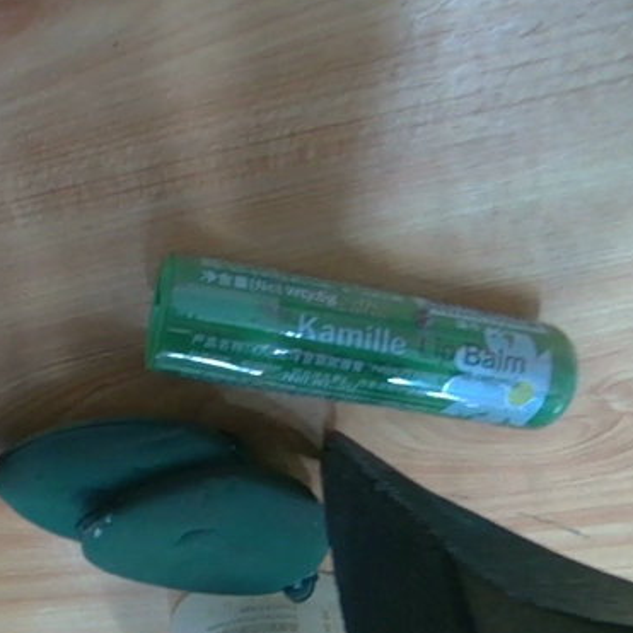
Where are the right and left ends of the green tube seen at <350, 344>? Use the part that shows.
<576, 388> and <151, 306>
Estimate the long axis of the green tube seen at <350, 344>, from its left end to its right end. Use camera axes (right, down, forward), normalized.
[0.94, 0.19, 0.28]
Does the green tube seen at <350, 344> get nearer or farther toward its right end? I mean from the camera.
Farther
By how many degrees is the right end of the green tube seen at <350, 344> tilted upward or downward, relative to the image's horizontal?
Downward by 11 degrees
